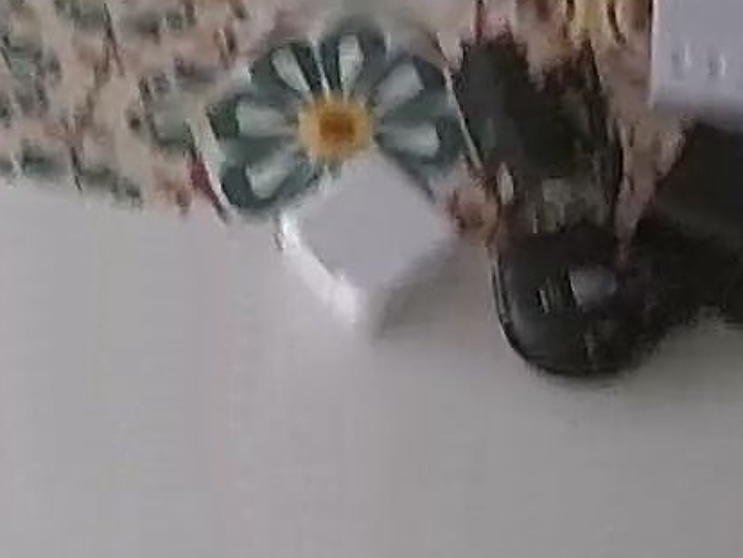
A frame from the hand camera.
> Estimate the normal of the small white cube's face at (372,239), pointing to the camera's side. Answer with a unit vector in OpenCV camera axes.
(0.05, -0.38, -0.92)
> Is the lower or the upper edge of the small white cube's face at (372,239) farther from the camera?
Upper.
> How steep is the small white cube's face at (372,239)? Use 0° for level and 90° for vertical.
3°.
